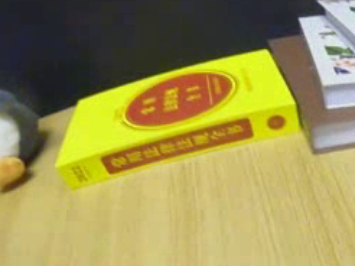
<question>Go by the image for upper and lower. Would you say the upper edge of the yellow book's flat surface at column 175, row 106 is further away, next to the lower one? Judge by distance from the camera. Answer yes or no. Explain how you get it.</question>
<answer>Normal (right, down, forward): (-0.31, -0.81, -0.50)
Result: yes</answer>
